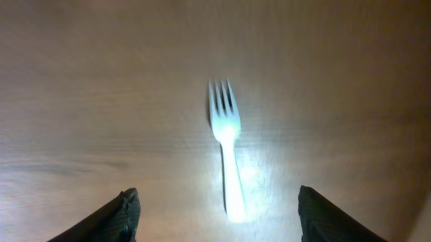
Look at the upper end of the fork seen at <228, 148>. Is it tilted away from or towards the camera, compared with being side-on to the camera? Towards the camera.
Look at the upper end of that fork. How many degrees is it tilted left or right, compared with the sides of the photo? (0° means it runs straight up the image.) Left by 6°.
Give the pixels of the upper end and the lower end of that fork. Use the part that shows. <220, 80> and <236, 222>
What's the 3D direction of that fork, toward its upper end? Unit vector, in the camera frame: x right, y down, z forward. [-0.12, -0.90, -0.42]
